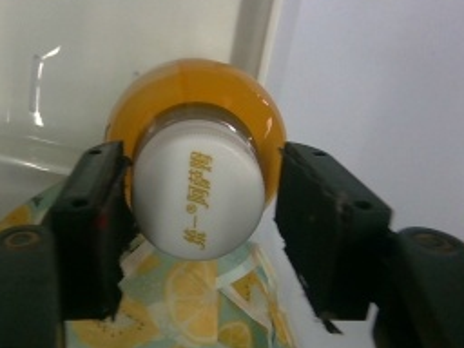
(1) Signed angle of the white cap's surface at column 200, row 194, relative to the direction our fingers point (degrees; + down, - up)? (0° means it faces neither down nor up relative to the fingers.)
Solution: 0
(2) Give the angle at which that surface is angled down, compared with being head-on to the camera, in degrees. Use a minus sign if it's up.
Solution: 23
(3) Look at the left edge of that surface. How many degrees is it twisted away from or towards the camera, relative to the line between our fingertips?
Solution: 4° away from the camera
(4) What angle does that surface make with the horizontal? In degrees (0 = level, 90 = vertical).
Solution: 3°
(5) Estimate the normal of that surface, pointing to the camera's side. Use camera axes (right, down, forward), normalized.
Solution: (0.08, 0.34, -0.94)
